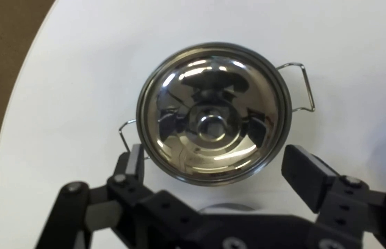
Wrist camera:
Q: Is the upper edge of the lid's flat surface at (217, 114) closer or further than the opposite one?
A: Closer
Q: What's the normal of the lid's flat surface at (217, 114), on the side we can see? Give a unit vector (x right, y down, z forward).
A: x=-0.01, y=0.29, z=-0.96
